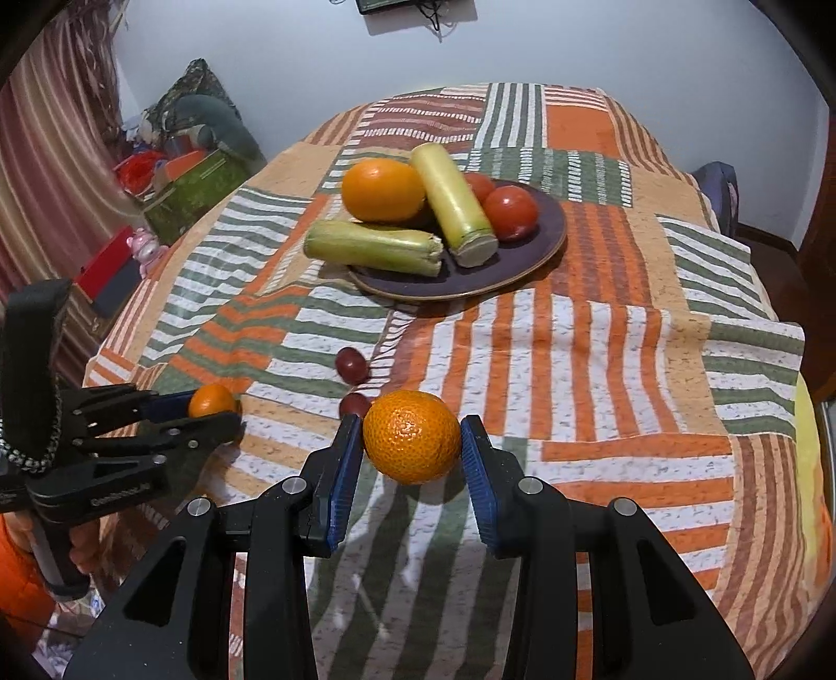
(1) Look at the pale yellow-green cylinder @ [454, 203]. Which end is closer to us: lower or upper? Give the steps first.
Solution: Ends: upper [424, 143]; lower [481, 264]
Axis, lower to upper (right, down, forward): (-0.30, -0.94, 0.19)
Result: The lower end
